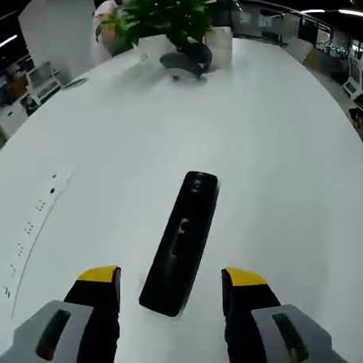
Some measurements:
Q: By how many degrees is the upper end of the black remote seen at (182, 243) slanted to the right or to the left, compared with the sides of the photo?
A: 18° right.
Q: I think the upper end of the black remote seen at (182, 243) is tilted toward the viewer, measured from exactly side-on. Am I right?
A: No.
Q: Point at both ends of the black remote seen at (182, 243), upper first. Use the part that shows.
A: (203, 172) and (158, 312)
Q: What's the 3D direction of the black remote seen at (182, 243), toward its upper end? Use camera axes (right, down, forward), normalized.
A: [0.29, -0.81, 0.51]
